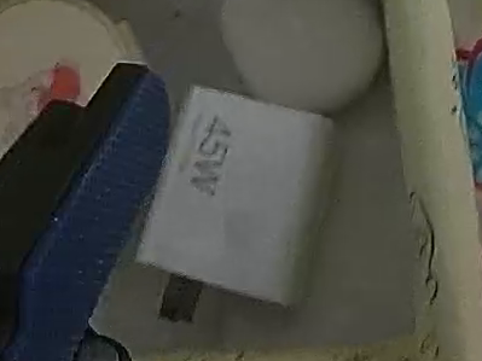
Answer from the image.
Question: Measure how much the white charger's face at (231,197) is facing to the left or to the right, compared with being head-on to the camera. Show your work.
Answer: Normal (right, down, forward): x=-0.25, y=-0.16, z=-0.95
Result: 16 degrees left

